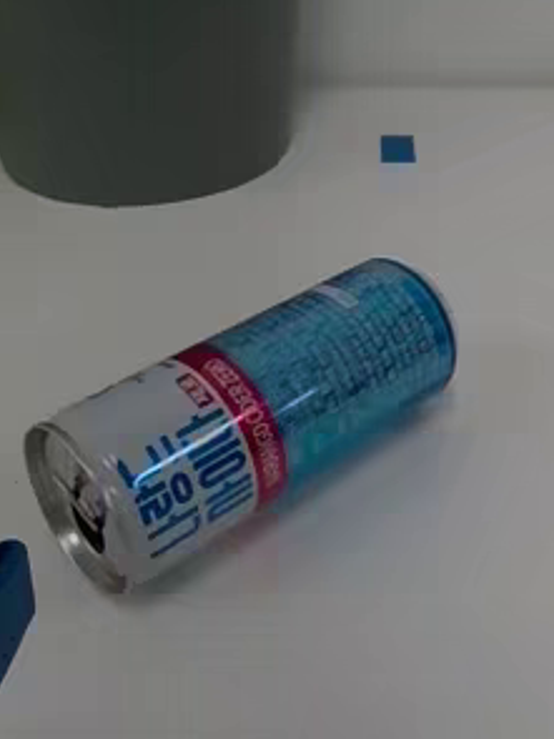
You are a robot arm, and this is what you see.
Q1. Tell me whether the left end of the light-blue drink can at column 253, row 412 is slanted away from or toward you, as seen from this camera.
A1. Toward

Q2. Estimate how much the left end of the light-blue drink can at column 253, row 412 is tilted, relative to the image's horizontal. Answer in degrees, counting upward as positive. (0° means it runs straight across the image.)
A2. -31

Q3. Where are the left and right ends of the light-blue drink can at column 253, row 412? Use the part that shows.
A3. column 51, row 532 and column 440, row 299

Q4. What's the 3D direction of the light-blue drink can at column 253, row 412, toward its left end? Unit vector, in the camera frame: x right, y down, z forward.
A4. (-0.74, 0.43, -0.52)

